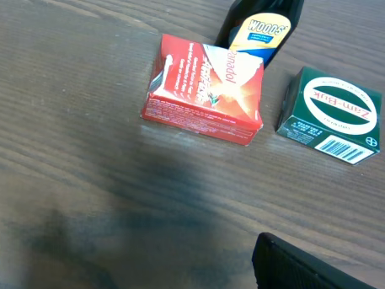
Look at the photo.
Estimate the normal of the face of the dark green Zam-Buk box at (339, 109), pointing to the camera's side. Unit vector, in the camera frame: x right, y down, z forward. [0.27, -0.46, -0.84]
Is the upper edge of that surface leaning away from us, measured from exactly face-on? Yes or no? yes
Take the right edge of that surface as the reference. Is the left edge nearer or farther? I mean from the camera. nearer
